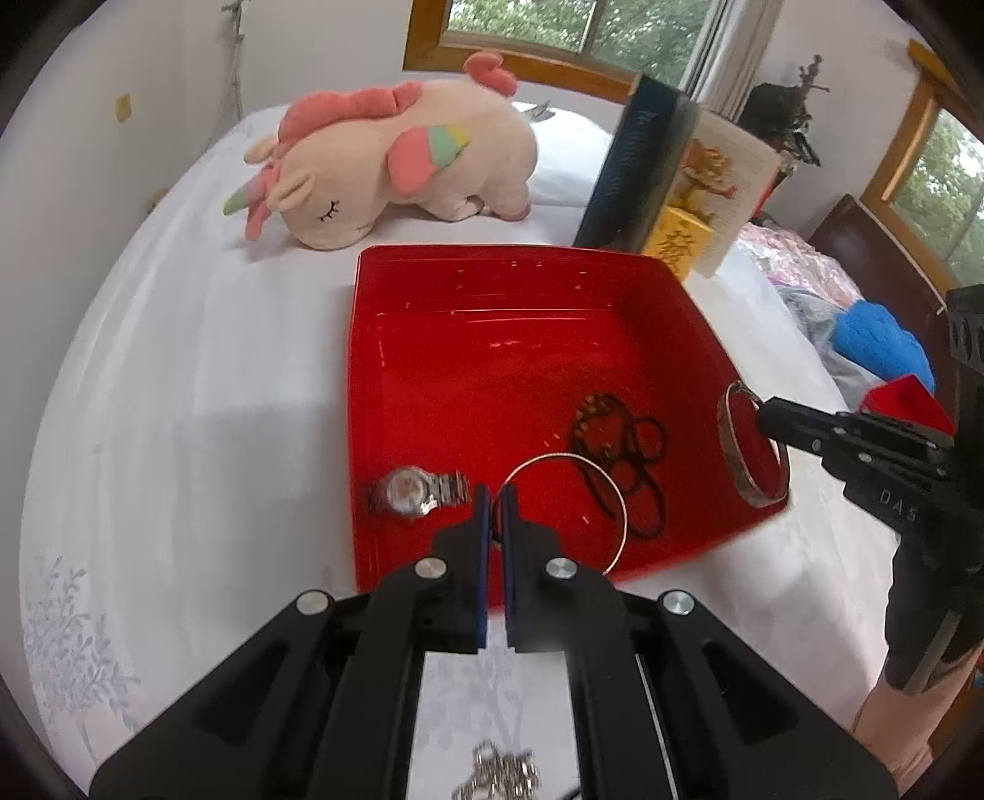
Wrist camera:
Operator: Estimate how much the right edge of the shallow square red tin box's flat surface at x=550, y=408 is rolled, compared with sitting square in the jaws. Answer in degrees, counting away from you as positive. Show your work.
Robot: Normal (right, down, forward): (0.15, -0.54, -0.83)
Line between the fingertips: (1.00, 0.01, 0.01)
Result: 8
